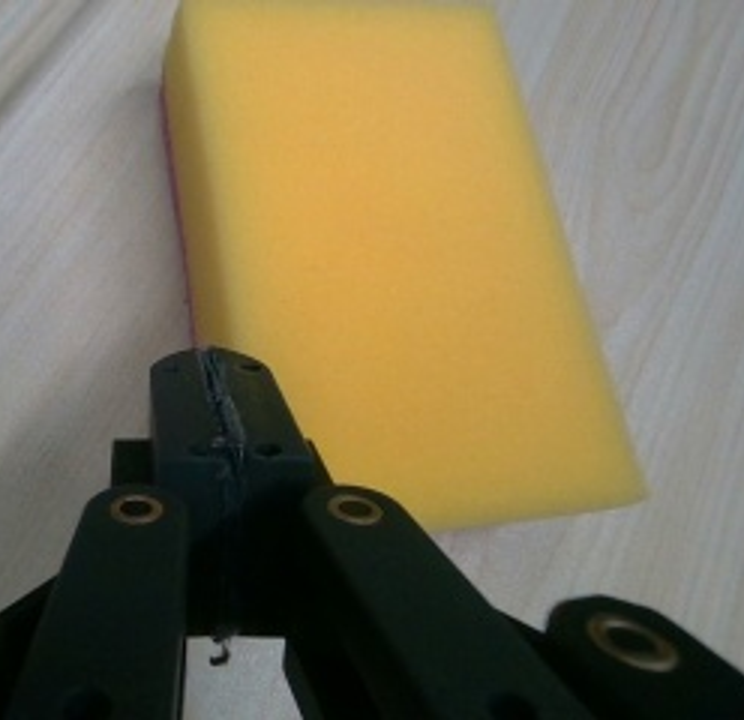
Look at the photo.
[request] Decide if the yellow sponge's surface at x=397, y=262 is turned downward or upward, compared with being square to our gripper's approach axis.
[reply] up
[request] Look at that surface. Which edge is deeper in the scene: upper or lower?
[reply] upper
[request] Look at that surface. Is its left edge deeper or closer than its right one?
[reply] closer
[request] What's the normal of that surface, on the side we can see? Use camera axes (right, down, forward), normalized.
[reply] x=0.44, y=-0.23, z=-0.87
